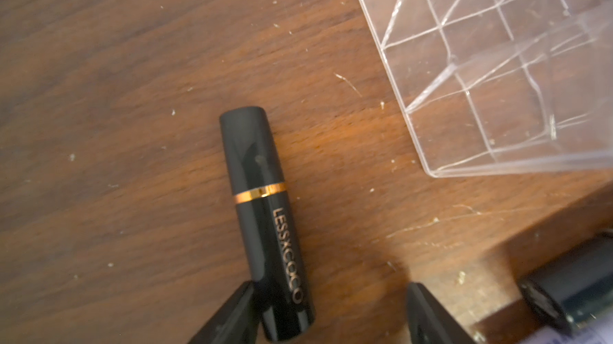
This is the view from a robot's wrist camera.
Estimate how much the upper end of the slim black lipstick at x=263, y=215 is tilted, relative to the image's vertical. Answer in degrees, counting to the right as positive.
-13
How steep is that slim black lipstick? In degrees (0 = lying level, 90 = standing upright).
2 degrees
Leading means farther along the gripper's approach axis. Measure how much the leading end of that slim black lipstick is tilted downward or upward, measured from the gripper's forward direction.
55 degrees up
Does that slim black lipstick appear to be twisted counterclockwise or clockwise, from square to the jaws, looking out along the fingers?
CCW
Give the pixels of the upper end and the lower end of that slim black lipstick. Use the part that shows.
x=238, y=108 and x=292, y=337
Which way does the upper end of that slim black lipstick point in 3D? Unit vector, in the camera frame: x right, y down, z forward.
x=-0.28, y=-0.96, z=0.11
